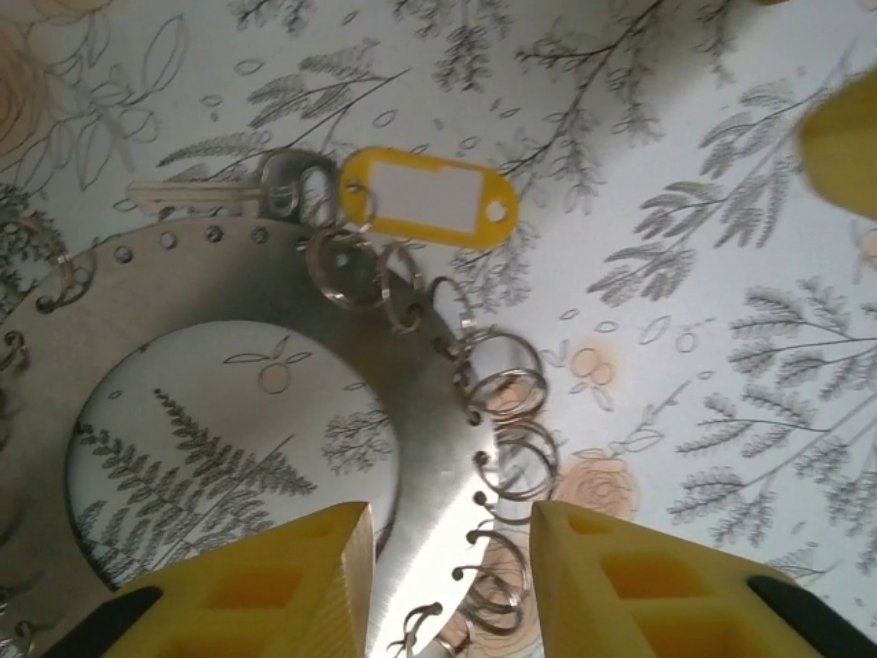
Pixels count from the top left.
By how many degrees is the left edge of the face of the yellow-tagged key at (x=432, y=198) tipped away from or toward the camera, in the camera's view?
toward the camera by 7 deg
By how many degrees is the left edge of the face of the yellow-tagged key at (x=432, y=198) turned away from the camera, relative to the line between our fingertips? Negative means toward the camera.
-9
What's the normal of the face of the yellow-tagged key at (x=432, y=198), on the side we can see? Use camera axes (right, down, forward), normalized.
[0.13, 0.06, -0.99]
